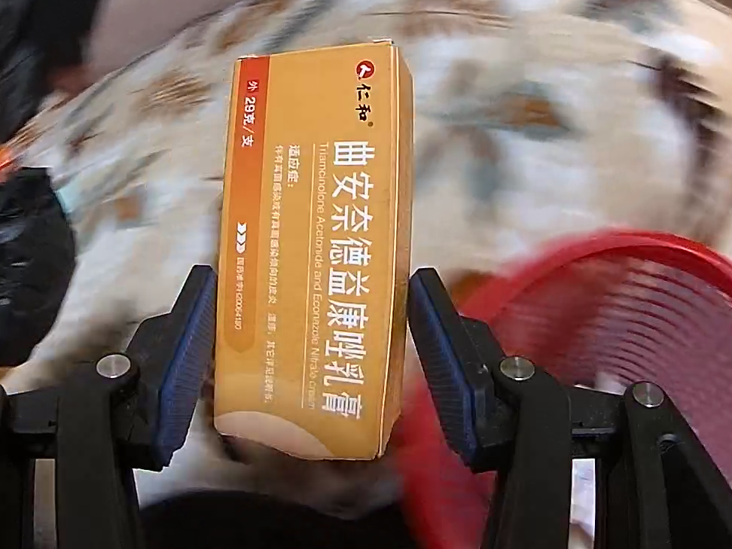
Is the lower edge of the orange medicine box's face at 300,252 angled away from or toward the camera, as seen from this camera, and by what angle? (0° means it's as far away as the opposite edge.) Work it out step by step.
Normal (right, down, forward): x=-0.23, y=0.07, z=-0.97
Result: 1 degree away.

